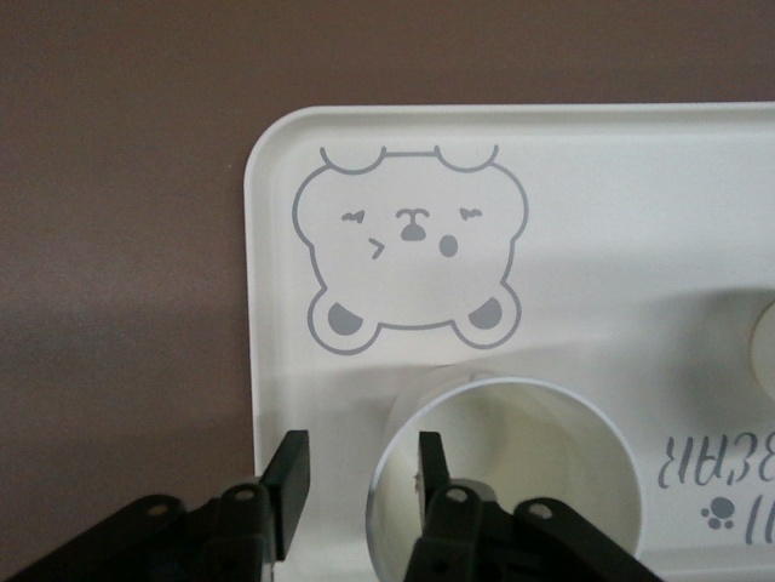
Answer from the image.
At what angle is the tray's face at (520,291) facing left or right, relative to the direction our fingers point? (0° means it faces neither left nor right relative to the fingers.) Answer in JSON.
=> {"direction": "right", "degrees": 4}
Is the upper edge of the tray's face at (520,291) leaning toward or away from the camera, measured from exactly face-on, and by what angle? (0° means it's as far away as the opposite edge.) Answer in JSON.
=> {"direction": "none", "degrees": 0}
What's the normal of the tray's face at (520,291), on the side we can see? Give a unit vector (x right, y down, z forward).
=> x=0.05, y=0.00, z=-1.00
